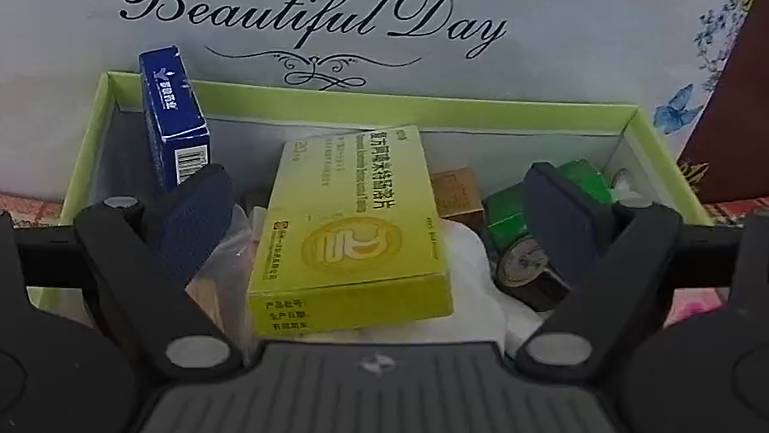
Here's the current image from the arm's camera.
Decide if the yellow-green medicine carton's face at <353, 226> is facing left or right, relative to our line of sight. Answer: Left
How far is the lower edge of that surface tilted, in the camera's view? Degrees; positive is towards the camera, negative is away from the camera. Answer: 55
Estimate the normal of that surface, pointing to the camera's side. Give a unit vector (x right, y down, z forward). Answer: x=-0.08, y=-0.82, z=-0.56
